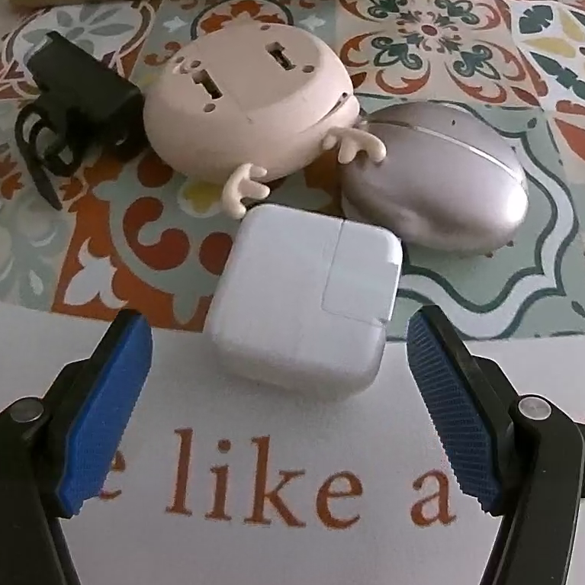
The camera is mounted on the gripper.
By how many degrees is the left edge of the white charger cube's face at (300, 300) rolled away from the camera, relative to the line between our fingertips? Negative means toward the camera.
3
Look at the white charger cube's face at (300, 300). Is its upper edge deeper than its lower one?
yes
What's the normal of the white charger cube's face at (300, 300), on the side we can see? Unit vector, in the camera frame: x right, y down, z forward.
[-0.01, -0.34, -0.94]
